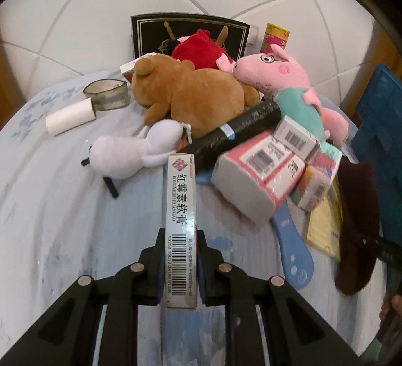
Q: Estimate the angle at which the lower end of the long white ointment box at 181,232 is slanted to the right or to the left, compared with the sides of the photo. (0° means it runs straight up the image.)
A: 0°
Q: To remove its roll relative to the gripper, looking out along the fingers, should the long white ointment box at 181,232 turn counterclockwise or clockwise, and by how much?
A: Turn it 1° counterclockwise
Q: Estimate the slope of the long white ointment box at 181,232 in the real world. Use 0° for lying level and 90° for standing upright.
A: 1°
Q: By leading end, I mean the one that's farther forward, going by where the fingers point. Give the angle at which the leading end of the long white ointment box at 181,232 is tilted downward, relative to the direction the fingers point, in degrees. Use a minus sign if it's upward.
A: -47
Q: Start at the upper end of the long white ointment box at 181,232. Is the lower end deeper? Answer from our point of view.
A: Nope
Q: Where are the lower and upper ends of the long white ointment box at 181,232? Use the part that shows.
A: 180,310 and 181,153
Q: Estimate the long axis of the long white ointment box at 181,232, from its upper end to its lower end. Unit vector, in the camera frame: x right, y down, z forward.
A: [0.05, 0.87, -0.49]
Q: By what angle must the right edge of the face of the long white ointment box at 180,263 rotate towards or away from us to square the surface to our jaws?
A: Turn it 3° away from us
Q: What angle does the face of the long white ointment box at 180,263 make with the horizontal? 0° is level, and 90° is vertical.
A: 7°
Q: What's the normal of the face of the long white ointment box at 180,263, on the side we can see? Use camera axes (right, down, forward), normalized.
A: [0.07, -0.43, -0.90]
